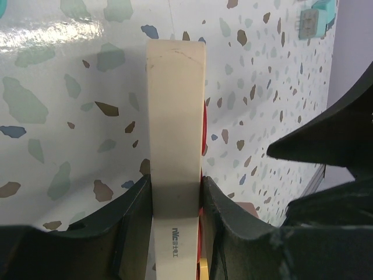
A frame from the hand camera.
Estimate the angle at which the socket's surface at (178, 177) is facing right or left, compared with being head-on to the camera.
3 degrees right
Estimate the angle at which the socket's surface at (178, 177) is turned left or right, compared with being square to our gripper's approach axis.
5 degrees right
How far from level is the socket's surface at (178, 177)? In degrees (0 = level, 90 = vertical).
42 degrees
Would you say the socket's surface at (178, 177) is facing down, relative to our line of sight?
Yes
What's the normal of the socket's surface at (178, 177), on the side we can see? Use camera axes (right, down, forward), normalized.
x=0.08, y=0.35, z=-0.93
